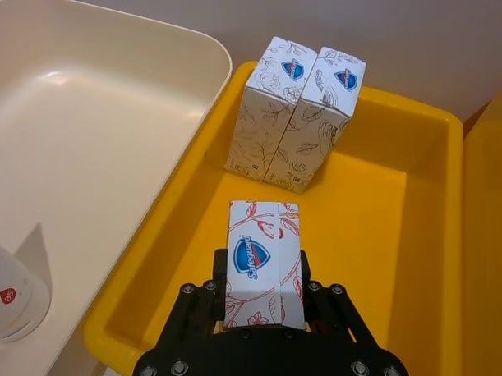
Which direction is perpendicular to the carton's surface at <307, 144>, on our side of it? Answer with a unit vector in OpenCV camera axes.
(-0.32, 0.77, -0.55)
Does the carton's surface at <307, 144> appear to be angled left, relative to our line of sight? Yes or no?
yes
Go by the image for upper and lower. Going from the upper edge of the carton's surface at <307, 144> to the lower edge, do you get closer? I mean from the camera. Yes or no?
no
